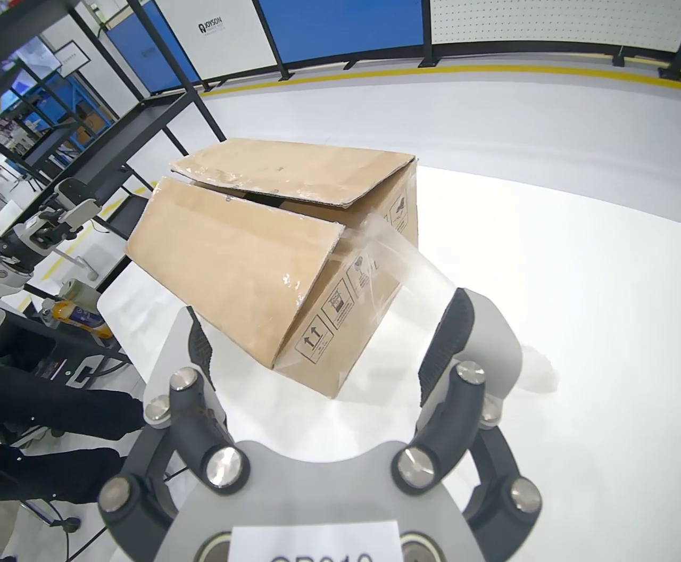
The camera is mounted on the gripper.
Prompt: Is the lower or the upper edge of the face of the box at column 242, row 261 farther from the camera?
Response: Upper.

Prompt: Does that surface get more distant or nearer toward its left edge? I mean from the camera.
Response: More distant.

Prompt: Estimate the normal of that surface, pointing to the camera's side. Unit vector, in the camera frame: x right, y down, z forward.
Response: [-0.40, -0.29, -0.87]

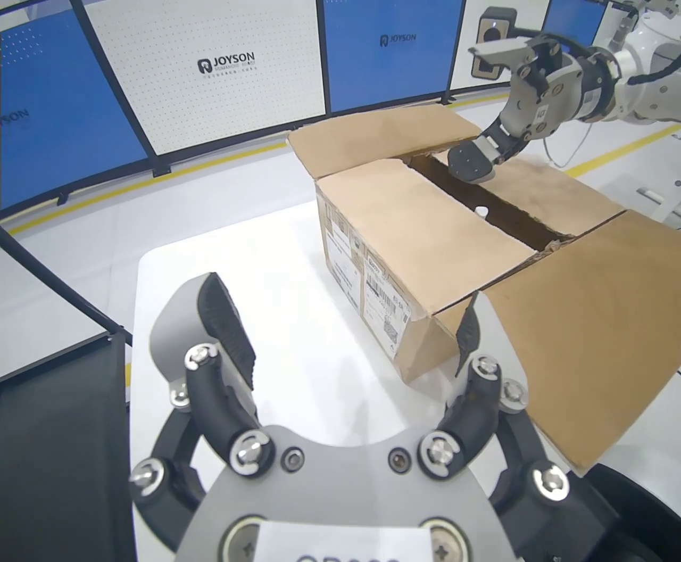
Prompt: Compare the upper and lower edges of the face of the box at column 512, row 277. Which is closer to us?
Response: Lower.

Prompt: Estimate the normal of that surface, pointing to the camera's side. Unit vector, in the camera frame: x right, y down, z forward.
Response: [-0.05, -0.64, -0.76]

